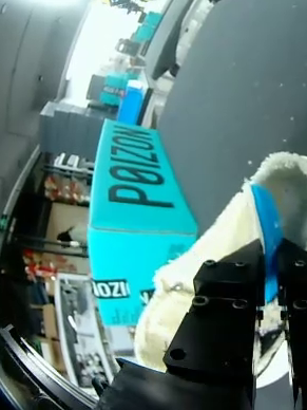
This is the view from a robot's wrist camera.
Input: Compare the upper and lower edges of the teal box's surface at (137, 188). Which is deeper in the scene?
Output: the upper edge
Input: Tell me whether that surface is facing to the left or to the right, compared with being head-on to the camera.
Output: to the right
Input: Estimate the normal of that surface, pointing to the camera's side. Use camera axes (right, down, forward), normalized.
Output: x=0.20, y=-0.78, z=-0.59
